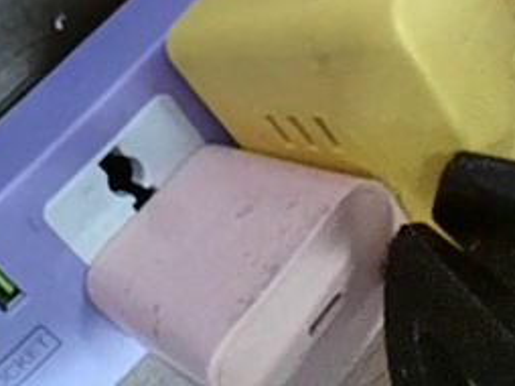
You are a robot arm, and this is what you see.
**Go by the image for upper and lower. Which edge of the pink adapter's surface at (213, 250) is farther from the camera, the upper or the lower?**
The upper edge.

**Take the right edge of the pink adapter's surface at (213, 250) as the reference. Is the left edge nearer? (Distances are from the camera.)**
No.

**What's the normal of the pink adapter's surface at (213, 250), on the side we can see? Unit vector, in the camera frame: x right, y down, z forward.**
x=-0.52, y=-0.57, z=-0.64

